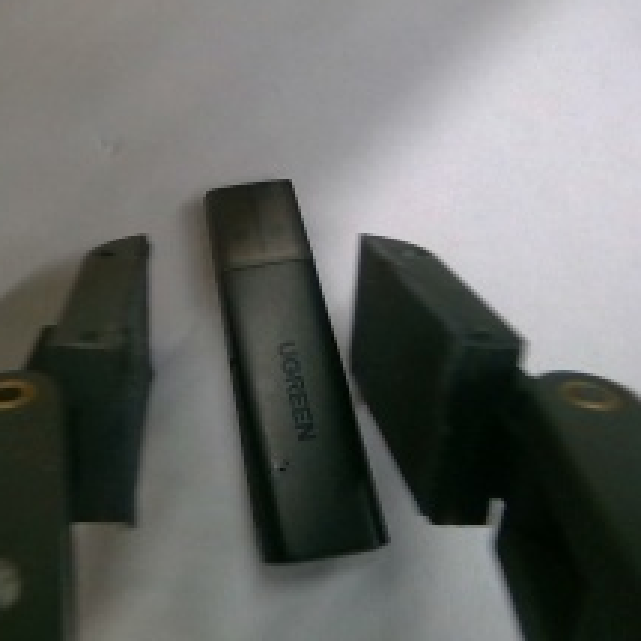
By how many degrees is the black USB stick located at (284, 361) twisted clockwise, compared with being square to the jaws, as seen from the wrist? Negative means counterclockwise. -12
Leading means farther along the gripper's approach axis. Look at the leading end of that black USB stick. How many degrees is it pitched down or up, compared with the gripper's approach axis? Up by 51°.
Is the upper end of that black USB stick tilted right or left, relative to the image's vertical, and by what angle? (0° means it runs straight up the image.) Left by 13°.
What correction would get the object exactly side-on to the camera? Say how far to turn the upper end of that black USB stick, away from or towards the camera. Turn it towards the camera by 14°.
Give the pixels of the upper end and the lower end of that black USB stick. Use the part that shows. (242, 182) and (328, 555)
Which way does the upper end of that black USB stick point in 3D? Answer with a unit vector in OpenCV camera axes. [-0.23, -0.94, 0.26]
